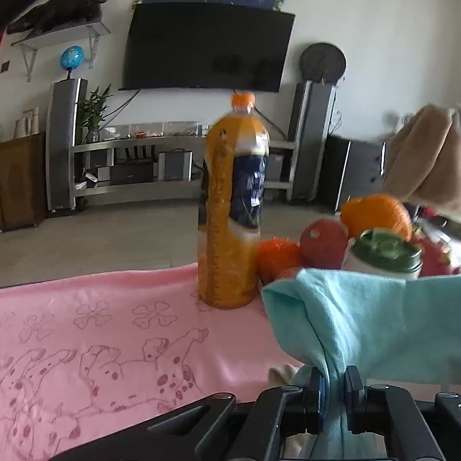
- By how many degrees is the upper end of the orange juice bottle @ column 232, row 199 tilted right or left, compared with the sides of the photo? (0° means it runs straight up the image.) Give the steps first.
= Ends: upper column 247, row 93; lower column 225, row 307
Result: right by 6 degrees
